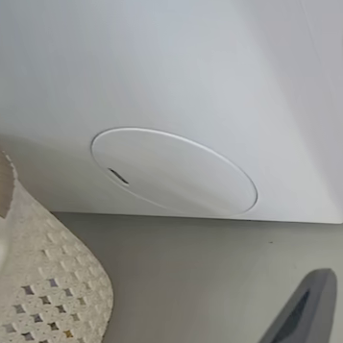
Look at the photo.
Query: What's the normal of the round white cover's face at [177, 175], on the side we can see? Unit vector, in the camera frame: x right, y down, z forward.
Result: x=-0.33, y=0.83, z=-0.45
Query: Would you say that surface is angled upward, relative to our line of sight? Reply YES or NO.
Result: NO
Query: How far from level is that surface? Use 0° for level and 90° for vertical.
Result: 89°.
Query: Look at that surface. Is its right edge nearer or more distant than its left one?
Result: Nearer.
